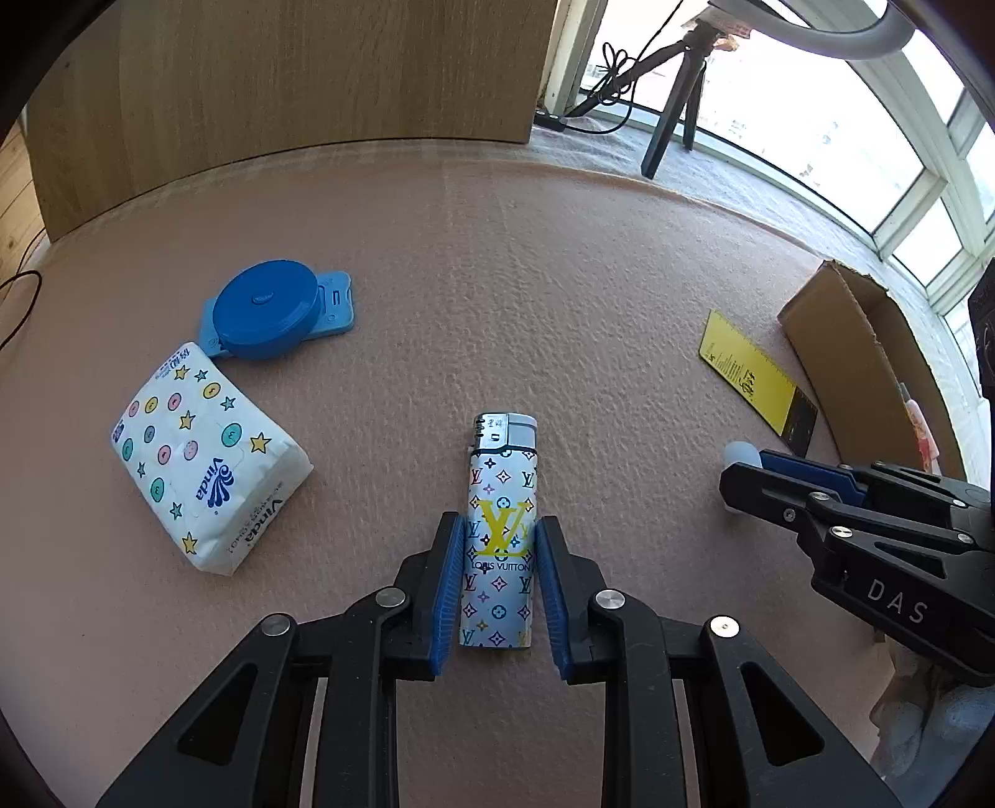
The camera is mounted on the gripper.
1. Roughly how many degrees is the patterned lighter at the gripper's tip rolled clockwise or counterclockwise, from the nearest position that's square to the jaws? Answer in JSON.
{"direction": "CW", "degrees": 4}
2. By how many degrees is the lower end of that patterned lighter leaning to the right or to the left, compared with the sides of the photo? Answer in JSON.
{"direction": "left", "degrees": 3}
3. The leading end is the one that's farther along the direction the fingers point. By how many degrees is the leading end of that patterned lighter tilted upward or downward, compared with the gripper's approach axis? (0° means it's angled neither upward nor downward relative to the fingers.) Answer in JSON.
{"direction": "up", "degrees": 50}
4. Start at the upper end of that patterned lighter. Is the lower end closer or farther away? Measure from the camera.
Closer.
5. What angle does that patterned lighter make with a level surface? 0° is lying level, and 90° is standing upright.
1 degree.
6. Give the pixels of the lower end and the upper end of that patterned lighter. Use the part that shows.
x=494, y=647 and x=506, y=413
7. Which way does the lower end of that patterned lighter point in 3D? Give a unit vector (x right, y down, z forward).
[-0.06, 0.88, -0.47]
